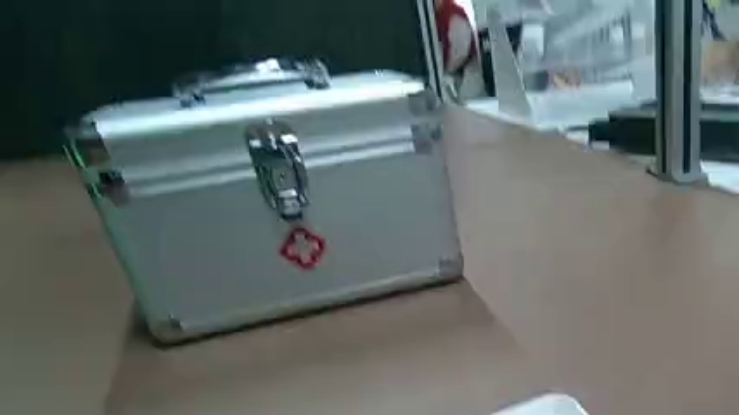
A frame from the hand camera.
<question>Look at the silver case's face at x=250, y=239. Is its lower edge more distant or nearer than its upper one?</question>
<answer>More distant.</answer>
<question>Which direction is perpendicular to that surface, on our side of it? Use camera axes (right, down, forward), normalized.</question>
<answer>(0.15, 0.20, -0.97)</answer>
